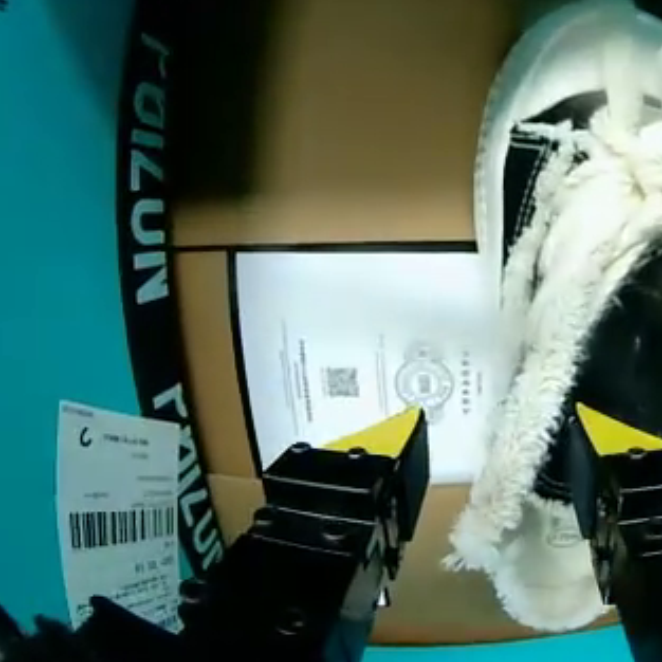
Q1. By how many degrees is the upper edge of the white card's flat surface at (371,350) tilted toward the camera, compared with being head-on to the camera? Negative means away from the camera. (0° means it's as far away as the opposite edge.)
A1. 17

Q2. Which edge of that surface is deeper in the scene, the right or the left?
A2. left

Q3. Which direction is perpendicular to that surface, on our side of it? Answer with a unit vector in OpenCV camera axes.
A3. x=-0.23, y=0.26, z=-0.94

